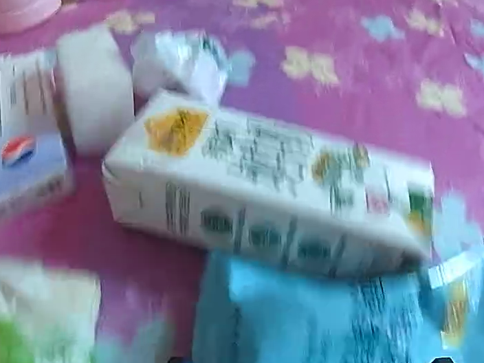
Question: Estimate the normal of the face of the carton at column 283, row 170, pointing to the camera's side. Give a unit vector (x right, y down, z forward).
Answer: (0.08, -0.66, -0.74)

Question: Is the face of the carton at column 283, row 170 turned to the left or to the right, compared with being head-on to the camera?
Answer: right

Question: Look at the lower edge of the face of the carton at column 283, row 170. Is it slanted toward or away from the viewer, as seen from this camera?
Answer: toward

